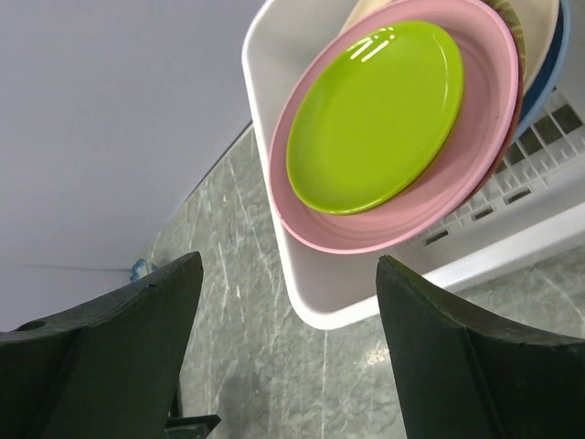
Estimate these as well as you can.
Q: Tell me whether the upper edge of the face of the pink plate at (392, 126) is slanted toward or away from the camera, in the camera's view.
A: away
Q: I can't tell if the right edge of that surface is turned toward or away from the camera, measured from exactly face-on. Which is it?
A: toward
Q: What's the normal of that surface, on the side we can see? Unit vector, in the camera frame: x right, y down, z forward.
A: x=-0.74, y=-0.22, z=-0.63
